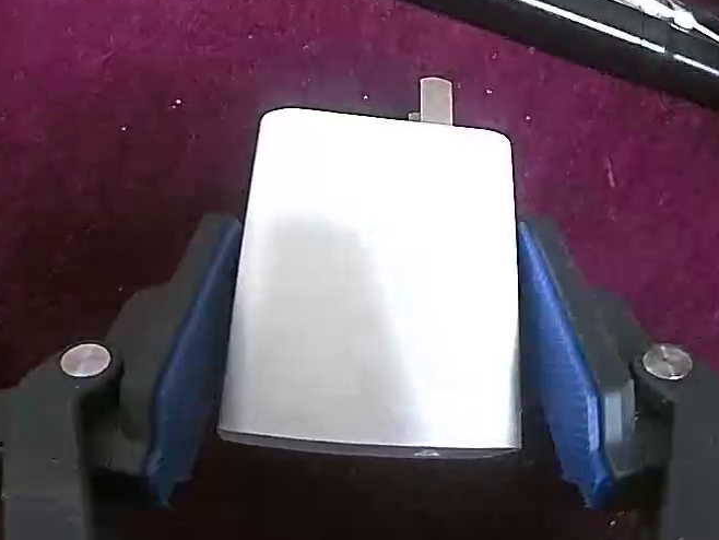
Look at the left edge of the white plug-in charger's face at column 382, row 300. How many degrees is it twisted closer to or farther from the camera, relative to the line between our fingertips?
4 degrees closer to the camera

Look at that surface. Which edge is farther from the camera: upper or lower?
The upper edge

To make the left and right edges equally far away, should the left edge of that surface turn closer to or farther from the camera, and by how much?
Turn it 5 degrees farther from the camera

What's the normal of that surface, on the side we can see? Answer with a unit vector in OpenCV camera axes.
[0.06, -0.29, -0.95]

